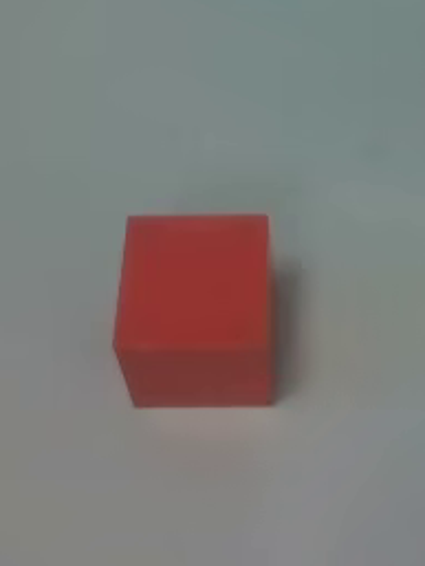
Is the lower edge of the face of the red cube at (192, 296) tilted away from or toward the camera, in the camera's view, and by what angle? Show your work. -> Normal (right, down, forward): (-0.09, -0.48, -0.87)
Result: 28° toward the camera
